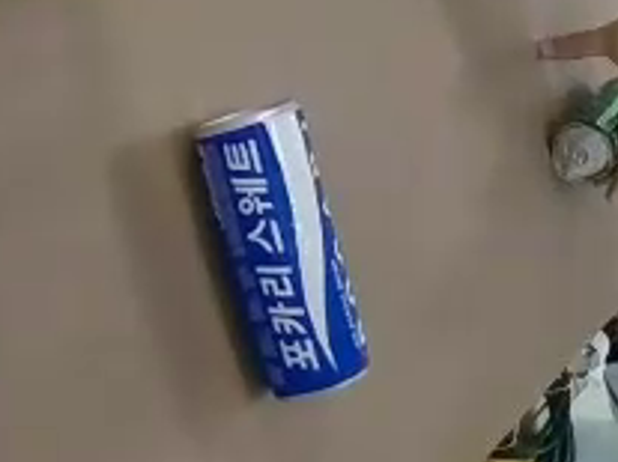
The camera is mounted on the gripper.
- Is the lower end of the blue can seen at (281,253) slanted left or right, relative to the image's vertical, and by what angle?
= right by 16°
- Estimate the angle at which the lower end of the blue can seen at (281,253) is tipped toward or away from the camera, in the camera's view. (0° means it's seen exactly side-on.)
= away from the camera by 11°
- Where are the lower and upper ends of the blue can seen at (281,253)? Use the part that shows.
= (325,393) and (242,112)
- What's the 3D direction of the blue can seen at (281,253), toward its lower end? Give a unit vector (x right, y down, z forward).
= [0.28, 0.94, 0.18]
